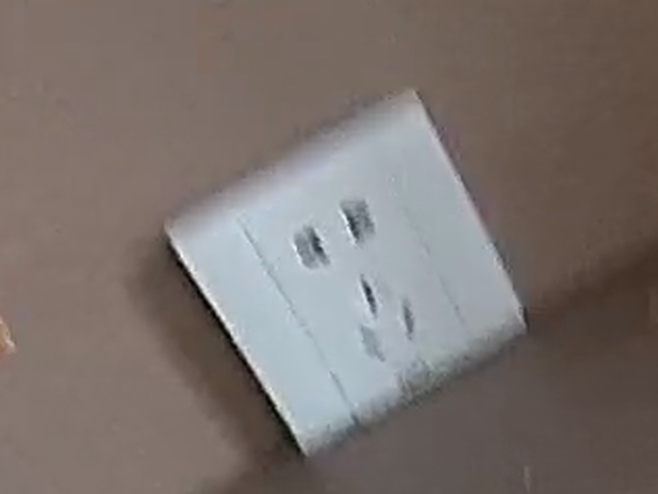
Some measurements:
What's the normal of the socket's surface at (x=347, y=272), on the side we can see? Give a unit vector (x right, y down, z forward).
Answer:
[0.27, 0.24, -0.93]
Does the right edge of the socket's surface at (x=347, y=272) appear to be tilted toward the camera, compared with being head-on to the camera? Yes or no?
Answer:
No
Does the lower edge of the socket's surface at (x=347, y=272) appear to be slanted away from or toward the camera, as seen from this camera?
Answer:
Away
